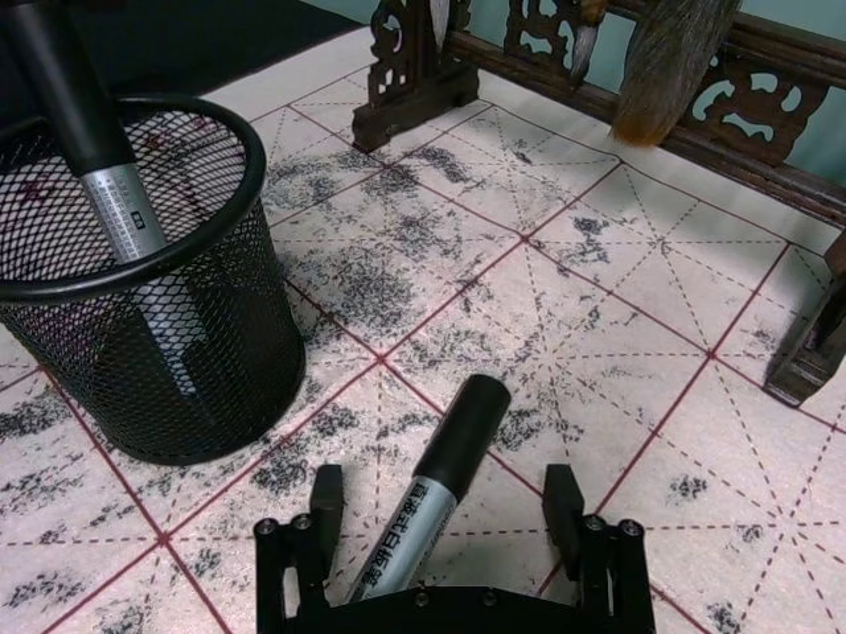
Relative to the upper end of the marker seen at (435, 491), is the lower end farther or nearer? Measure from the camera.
nearer

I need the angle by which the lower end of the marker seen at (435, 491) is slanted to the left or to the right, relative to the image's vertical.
29° to the left

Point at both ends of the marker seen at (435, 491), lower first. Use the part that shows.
(366, 614) and (497, 381)

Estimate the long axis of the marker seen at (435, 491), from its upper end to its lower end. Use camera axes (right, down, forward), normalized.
x=-0.49, y=0.68, z=-0.55

